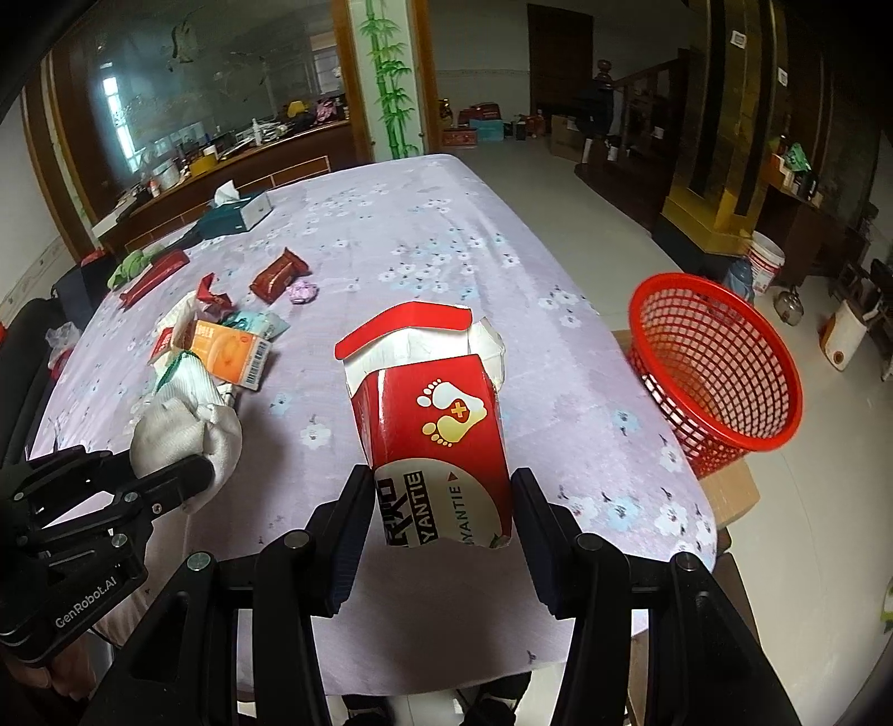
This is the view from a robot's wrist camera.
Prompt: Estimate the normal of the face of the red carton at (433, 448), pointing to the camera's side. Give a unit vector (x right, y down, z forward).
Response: (0.15, -0.28, -0.95)

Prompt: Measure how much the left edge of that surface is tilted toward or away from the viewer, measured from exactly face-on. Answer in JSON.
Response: {"direction": "toward", "degrees": 6}

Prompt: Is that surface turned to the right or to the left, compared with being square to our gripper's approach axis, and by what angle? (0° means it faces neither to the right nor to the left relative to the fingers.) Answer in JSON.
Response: {"direction": "right", "degrees": 8}

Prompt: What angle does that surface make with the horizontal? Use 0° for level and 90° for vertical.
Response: 29 degrees

